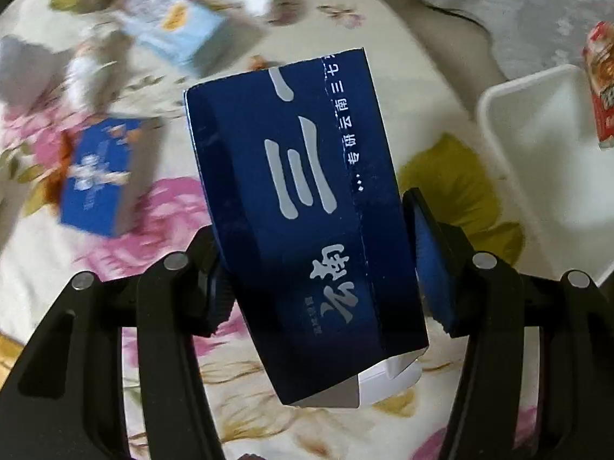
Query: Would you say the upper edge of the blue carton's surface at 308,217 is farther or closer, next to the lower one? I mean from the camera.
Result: Closer.
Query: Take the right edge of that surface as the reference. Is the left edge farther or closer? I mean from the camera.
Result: Closer.
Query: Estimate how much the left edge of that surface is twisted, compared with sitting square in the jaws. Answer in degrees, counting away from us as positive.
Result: -13
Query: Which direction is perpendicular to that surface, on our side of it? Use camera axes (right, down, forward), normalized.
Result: (0.17, 0.20, -0.96)
